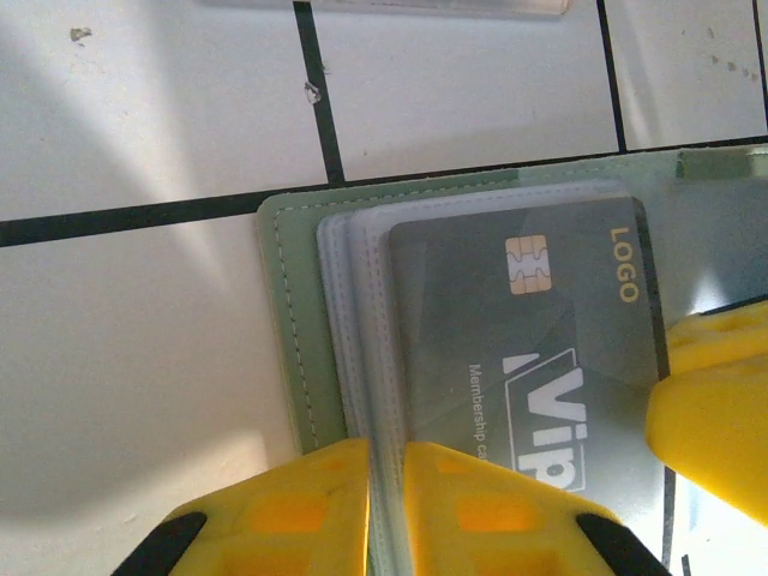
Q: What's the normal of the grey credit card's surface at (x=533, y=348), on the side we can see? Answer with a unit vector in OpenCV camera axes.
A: x=0.10, y=0.02, z=-1.00
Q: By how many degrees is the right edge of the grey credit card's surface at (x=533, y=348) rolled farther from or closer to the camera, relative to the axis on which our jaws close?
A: Farther by 6 deg.
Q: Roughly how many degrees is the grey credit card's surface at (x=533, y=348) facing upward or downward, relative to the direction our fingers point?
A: Up by 25 deg.
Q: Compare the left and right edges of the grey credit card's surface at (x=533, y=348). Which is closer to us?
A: Left.
